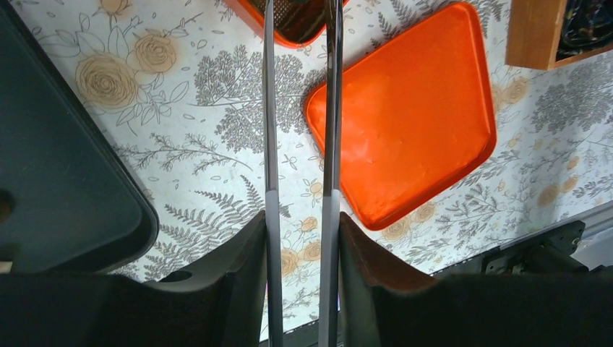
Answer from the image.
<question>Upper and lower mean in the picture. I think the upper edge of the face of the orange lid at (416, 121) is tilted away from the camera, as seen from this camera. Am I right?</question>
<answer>No</answer>
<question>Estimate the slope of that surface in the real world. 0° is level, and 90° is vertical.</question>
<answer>0°</answer>
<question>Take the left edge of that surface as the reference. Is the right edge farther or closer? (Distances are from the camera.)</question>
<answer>Farther</answer>
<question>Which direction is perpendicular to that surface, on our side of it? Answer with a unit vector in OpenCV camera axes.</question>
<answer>(0.32, 0.41, -0.85)</answer>
